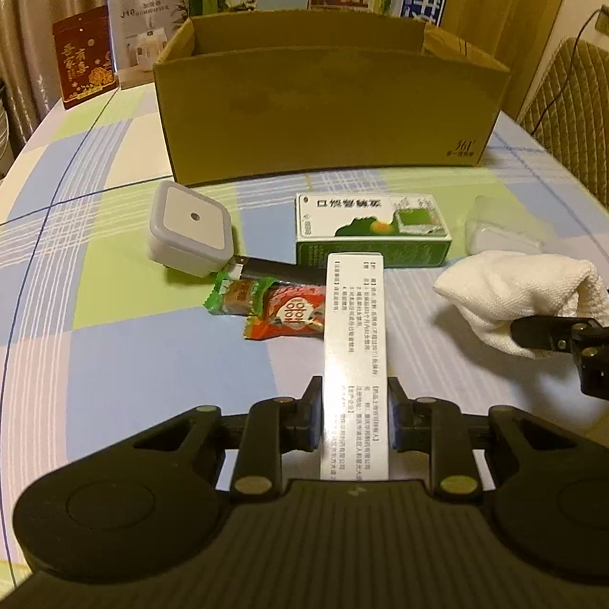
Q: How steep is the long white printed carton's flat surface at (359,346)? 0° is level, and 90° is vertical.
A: 11°
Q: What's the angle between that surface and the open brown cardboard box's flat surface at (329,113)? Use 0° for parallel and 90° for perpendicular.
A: 84°
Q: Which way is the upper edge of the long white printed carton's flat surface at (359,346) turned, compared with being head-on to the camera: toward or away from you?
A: away from me
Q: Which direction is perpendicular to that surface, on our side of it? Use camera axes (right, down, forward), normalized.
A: [-0.11, -0.42, -0.90]
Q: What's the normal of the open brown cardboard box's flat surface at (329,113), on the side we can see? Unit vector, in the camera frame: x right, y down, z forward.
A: [0.20, 0.83, -0.52]
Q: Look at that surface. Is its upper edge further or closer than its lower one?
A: closer
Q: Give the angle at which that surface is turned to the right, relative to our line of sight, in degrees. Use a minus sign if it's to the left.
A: 14
